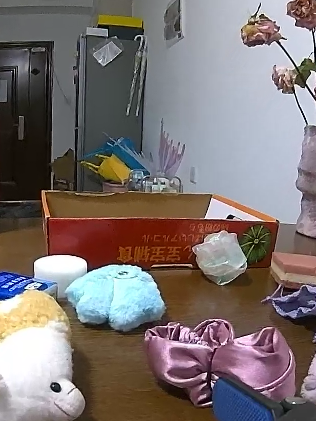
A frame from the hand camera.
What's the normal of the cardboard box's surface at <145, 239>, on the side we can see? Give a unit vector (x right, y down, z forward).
[0.30, 0.23, -0.92]
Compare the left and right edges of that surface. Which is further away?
right
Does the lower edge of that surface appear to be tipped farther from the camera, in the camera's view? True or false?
true
